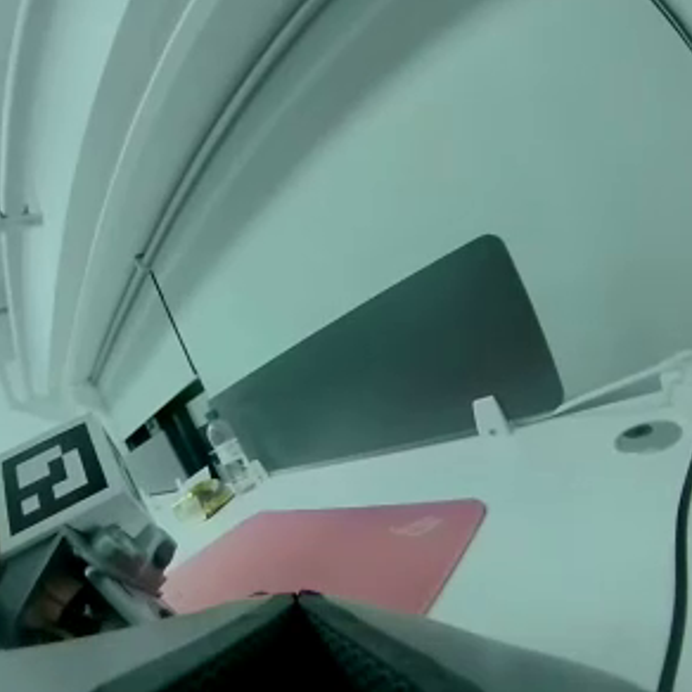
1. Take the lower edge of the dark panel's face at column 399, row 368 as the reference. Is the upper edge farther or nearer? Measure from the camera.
nearer
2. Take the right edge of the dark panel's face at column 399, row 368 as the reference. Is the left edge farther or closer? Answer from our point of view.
farther
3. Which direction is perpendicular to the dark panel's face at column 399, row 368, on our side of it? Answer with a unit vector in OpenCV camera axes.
(-0.55, 0.26, -0.79)
